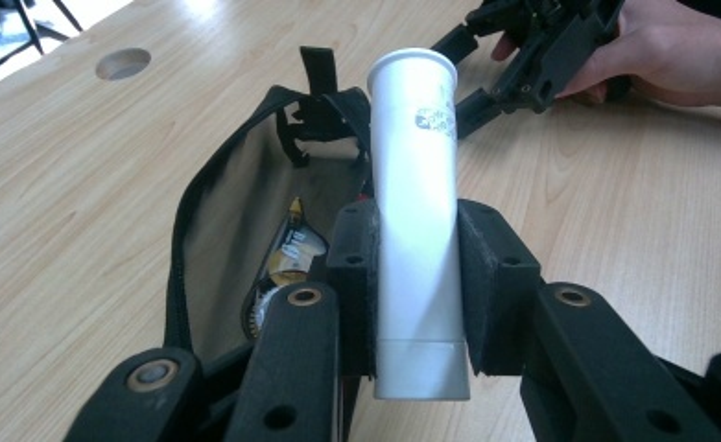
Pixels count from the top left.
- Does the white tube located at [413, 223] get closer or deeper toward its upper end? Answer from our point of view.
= Deeper
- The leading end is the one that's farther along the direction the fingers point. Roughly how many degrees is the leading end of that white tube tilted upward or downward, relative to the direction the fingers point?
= 52° upward
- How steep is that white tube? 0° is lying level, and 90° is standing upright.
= 15°
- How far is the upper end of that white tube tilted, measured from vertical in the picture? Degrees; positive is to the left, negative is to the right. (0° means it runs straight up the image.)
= 3
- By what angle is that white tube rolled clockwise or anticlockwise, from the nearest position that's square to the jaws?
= 1° anticlockwise
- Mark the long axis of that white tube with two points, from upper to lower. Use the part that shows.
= [405, 48] and [421, 399]
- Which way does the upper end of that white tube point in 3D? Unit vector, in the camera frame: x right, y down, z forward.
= [0.00, -0.94, 0.33]
